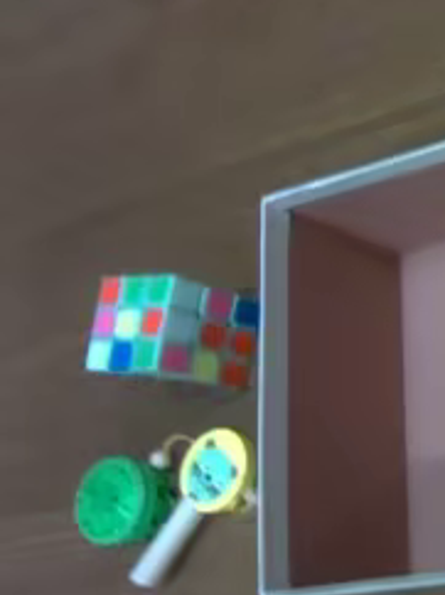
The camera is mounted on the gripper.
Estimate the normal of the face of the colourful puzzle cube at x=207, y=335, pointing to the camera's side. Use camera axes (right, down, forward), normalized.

x=0.65, y=0.05, z=-0.76

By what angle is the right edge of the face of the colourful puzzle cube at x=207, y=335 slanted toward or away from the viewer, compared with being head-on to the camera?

40 degrees away

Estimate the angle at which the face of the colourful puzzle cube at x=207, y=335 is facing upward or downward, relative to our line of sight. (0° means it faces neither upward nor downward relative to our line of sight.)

6 degrees down

